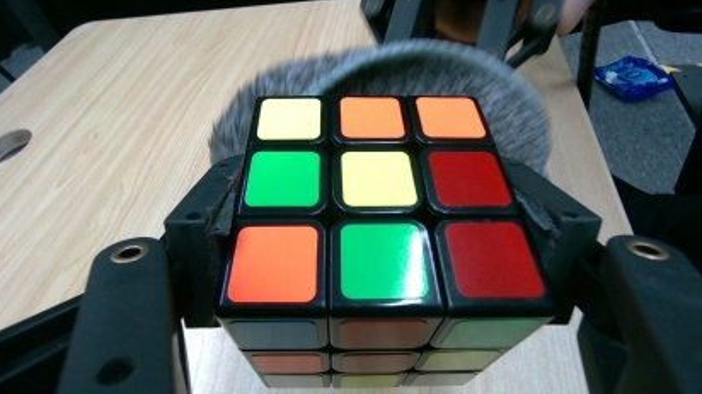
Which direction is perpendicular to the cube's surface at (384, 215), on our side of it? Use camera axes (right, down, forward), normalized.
x=0.01, y=-0.55, z=-0.84
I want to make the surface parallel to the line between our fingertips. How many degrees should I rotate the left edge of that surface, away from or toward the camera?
turn it toward the camera by 1 degree
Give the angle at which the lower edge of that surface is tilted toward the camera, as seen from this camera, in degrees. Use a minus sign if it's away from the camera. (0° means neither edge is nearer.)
31
